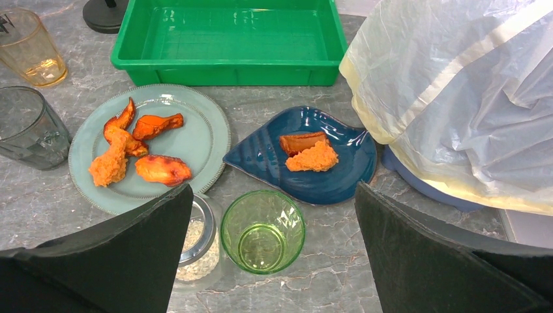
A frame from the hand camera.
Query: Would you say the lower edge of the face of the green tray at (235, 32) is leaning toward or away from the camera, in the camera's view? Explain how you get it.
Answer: Normal (right, down, forward): (0.07, -0.49, -0.87)
Result: Toward.
